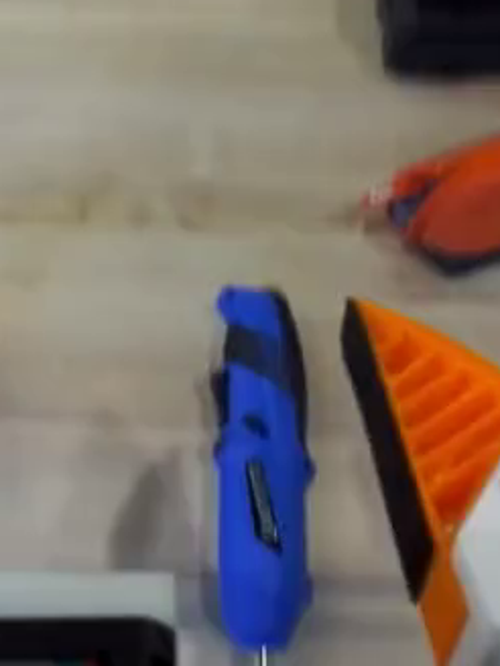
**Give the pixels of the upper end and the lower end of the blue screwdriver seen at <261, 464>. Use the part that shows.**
<254, 286> and <268, 663>

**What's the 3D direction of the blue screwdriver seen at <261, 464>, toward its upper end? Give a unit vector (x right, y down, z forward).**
(-0.03, -0.92, 0.38)

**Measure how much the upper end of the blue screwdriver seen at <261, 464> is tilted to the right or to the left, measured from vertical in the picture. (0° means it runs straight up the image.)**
2 deg left

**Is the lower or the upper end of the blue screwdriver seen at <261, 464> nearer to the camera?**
Lower

